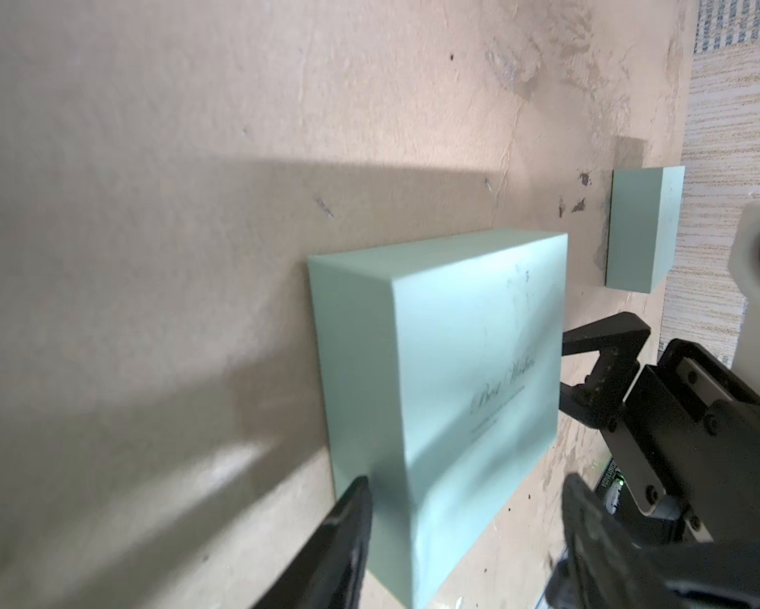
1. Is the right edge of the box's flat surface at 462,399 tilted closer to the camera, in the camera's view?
Nope.
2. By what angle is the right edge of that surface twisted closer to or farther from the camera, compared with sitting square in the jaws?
Farther from the camera by 51°.
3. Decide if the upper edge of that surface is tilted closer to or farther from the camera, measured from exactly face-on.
Closer to the camera.
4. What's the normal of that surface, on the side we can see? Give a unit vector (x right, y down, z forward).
(0.59, 0.16, -0.79)
